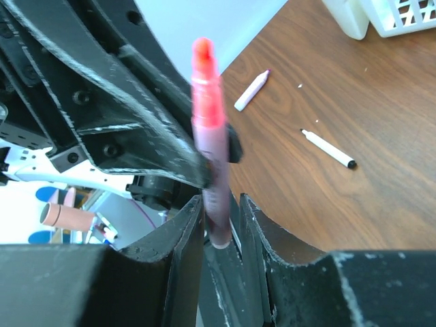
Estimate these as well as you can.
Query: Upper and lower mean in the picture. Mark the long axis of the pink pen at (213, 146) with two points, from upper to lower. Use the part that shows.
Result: (202, 38) and (223, 248)
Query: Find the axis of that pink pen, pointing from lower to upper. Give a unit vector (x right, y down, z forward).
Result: [-0.07, -0.75, -0.66]
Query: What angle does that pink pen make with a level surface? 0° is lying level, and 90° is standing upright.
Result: 49 deg
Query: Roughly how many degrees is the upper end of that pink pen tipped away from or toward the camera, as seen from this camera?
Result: toward the camera by 45 deg
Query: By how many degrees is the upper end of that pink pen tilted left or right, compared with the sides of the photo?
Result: left by 6 deg
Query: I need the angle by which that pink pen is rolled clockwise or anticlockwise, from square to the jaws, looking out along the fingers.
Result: anticlockwise by 3 deg
